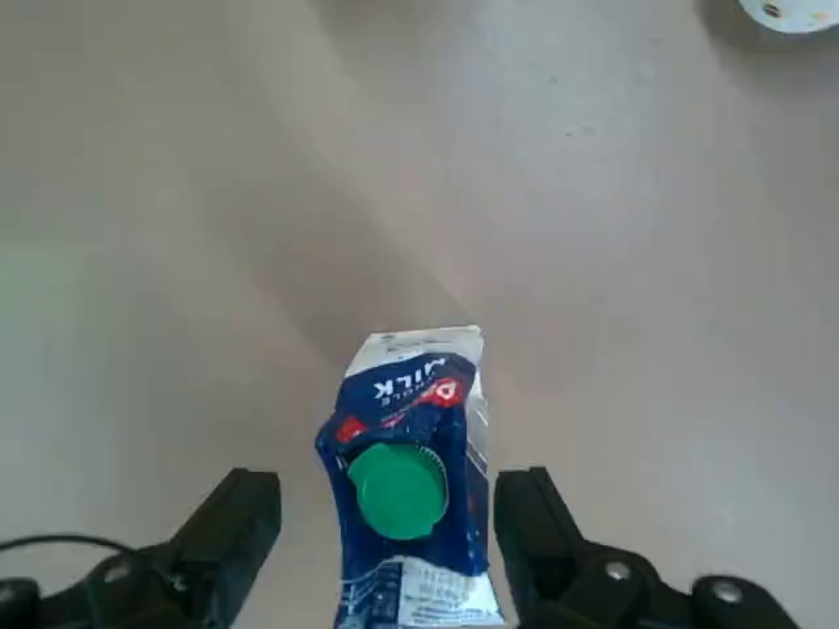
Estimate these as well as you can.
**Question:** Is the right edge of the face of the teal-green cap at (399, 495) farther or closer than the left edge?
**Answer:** closer

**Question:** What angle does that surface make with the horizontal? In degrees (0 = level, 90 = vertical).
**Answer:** 11 deg

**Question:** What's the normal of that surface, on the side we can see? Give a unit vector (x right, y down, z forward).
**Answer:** x=-0.10, y=0.04, z=-0.99

